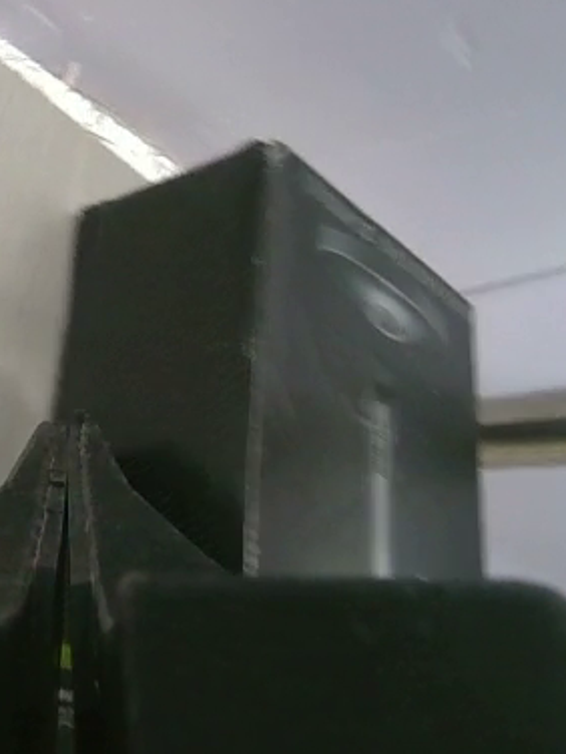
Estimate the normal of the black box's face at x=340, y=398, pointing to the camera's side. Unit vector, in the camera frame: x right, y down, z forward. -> (0.81, -0.16, -0.57)
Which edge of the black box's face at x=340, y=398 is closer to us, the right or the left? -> Left
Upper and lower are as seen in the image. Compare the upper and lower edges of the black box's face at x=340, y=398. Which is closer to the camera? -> Lower
